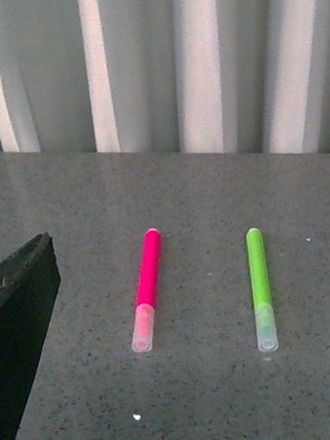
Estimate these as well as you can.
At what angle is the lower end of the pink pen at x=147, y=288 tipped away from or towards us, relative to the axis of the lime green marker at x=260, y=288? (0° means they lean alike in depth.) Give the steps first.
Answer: Ends: lower x=140, y=351; upper x=154, y=229
Axis, upper to lower (right, down, forward): (-0.05, 0.63, -0.78)
Other ends: lower x=268, y=352; upper x=253, y=228
Other axis, upper to lower: (-0.06, 0.62, -0.78)
Result: 0 degrees
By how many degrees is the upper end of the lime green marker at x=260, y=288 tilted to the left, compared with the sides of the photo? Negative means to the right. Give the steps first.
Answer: Ends: upper x=253, y=228; lower x=268, y=352
Result: 7
